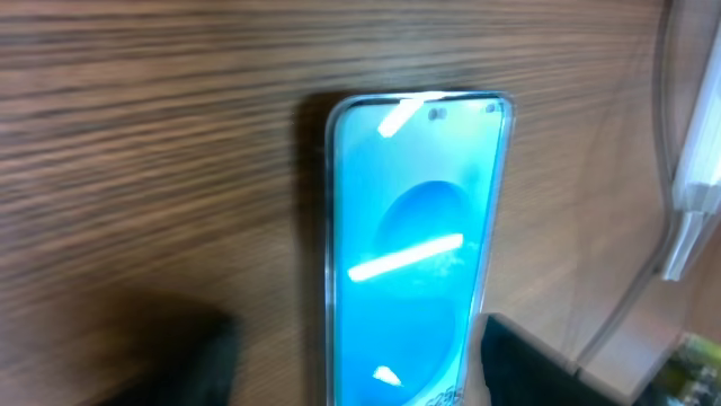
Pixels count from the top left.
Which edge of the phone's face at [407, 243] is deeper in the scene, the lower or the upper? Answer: Lower.
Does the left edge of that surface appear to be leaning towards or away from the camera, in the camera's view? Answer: Towards.
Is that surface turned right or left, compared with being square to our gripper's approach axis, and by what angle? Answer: 33 degrees right.
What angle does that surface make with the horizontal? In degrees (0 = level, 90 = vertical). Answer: 2 degrees.
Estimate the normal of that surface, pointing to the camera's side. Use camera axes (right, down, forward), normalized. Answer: (0.55, 0.32, -0.78)
